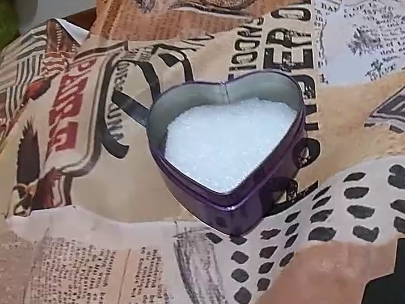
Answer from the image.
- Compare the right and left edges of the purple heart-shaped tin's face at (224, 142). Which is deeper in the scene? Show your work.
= Normal (right, down, forward): (-0.23, -0.69, -0.69)
Result: left
